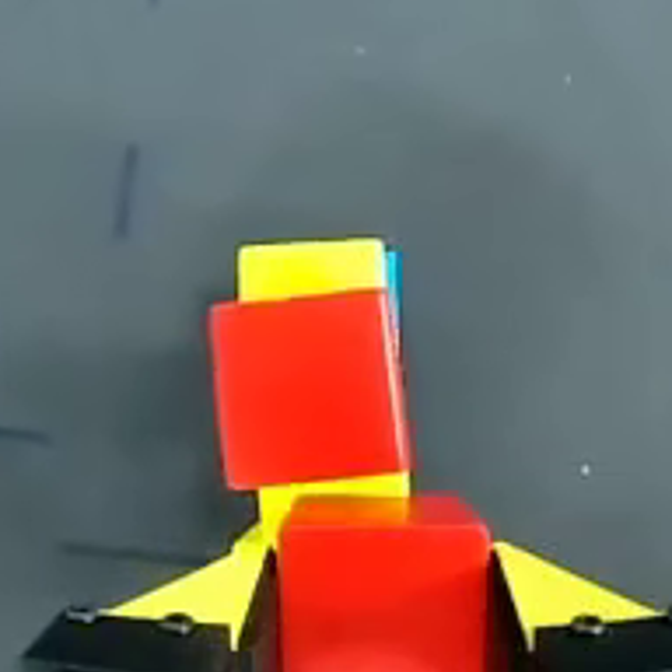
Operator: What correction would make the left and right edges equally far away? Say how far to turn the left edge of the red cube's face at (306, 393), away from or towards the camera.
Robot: turn it 5° towards the camera
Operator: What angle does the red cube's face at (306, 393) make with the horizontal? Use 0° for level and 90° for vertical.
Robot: 2°
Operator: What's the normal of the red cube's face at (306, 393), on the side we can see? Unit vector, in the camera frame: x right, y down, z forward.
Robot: x=-0.06, y=-0.08, z=-1.00
